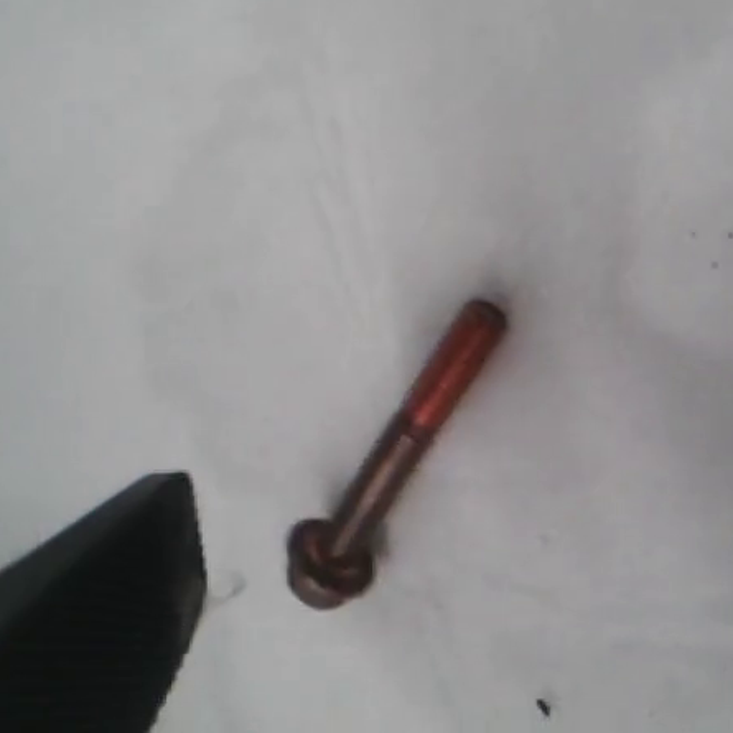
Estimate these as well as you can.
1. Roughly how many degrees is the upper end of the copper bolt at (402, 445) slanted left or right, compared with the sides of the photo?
32° right
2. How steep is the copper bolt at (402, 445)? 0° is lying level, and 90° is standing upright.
1°
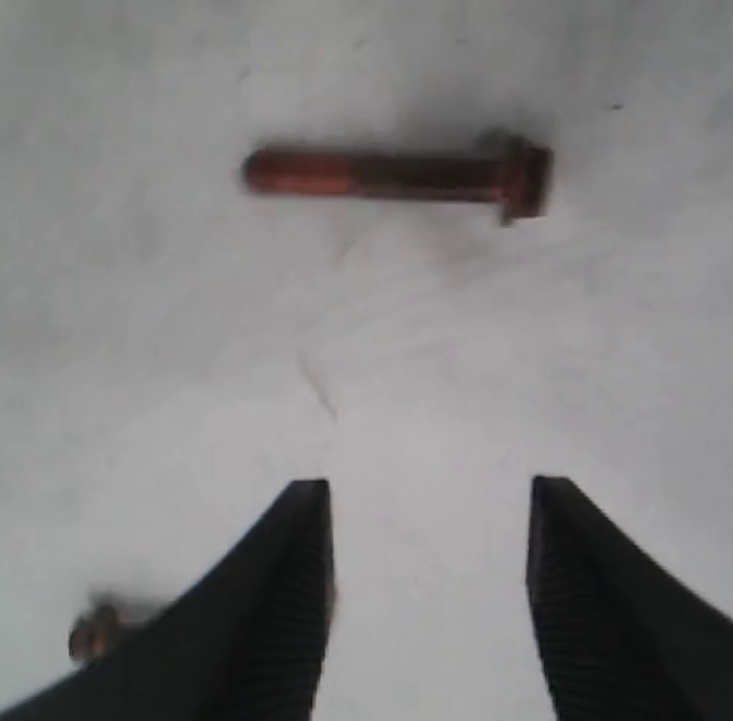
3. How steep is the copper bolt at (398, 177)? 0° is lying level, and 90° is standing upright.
2°
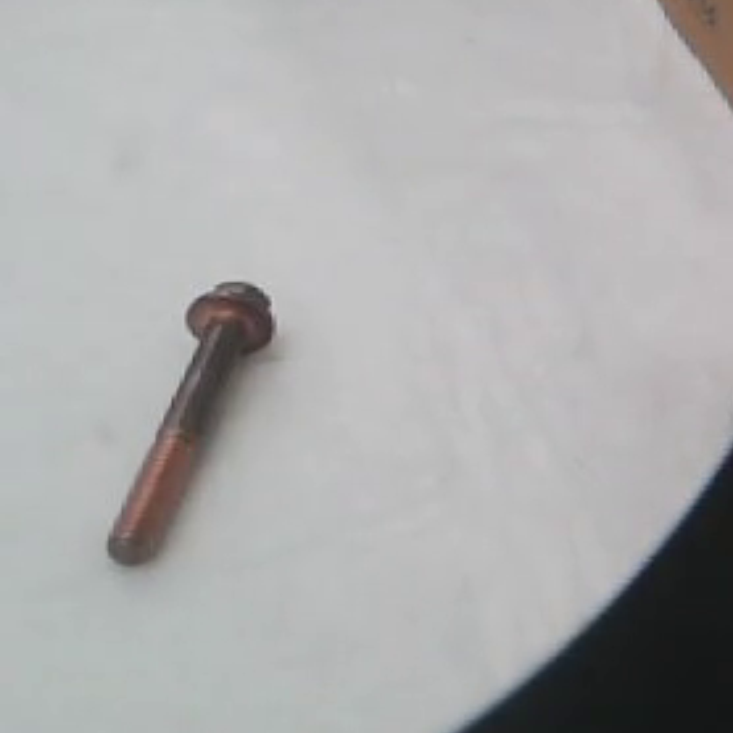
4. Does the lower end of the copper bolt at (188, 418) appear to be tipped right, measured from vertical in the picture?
No
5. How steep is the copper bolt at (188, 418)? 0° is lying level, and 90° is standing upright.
5°
